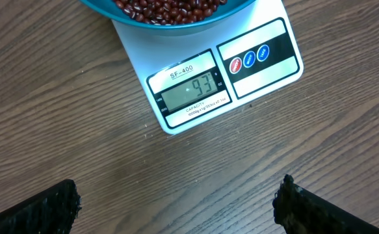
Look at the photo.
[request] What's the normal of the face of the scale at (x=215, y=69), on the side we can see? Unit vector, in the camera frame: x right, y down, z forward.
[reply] (0.08, 0.15, -0.99)
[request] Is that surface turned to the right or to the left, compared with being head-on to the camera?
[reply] right
